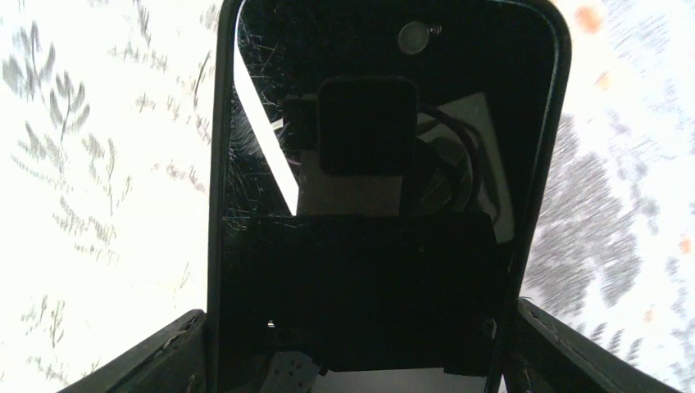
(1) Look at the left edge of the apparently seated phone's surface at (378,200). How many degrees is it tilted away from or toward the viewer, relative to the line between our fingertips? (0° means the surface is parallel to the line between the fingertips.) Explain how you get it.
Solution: Normal (right, down, forward): x=0.03, y=0.17, z=-0.98
Line between the fingertips: x=1.00, y=-0.01, z=-0.04
Result: 4° toward.
